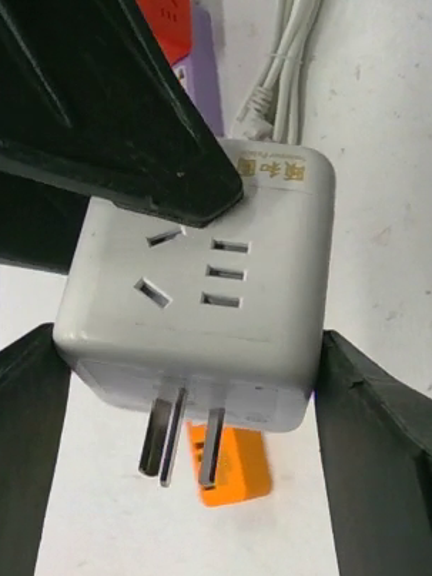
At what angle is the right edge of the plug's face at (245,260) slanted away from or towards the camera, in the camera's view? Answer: 0°.
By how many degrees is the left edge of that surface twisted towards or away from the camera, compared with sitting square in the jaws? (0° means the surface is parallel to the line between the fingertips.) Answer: 2° away.
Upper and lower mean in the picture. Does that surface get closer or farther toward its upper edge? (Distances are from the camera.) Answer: Farther.
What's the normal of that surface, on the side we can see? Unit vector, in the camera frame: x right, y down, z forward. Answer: x=-0.04, y=-0.42, z=-0.91
